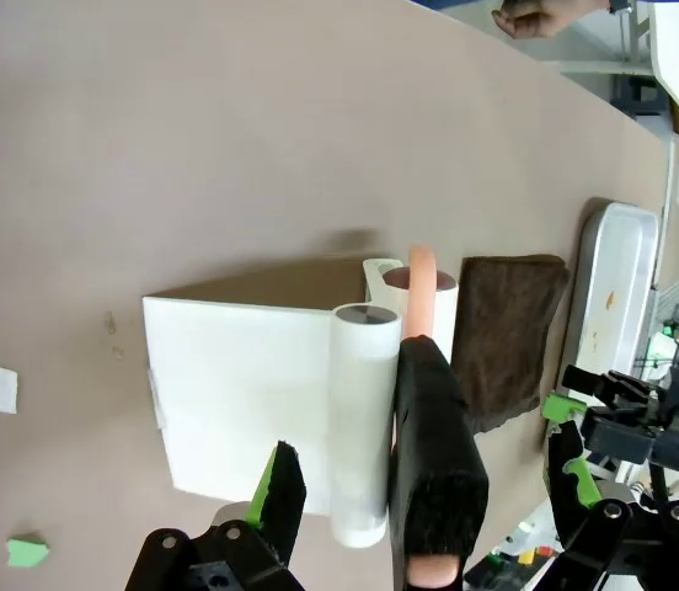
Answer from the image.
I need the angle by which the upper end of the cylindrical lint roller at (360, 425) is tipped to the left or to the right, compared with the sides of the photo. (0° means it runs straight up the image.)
3 degrees to the right.

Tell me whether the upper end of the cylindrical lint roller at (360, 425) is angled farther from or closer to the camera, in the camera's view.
Closer to the camera.

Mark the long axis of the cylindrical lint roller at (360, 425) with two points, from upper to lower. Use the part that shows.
(366, 304) and (354, 547)

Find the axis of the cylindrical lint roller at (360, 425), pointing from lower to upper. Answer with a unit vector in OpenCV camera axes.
[0.04, -0.96, -0.27]

